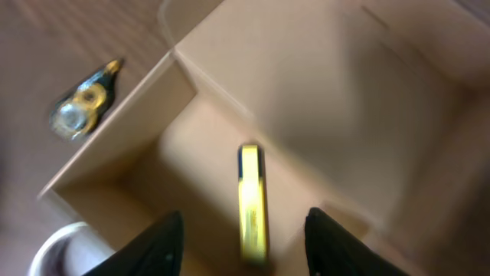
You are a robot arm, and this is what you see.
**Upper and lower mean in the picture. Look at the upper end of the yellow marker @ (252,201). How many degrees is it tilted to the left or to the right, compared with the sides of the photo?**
2° left

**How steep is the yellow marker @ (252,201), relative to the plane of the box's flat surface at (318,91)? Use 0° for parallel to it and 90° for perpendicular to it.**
5°

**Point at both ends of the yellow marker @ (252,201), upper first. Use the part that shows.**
(250,144) and (255,263)

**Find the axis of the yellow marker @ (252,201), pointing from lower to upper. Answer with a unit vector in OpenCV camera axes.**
x=-0.04, y=-1.00, z=0.02

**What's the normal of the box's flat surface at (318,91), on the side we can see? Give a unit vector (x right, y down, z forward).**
x=0.03, y=-0.10, z=-0.99

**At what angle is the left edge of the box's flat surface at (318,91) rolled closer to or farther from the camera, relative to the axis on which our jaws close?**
1° closer

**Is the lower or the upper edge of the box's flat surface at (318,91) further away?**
Upper

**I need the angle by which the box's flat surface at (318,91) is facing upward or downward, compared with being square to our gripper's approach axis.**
30° up

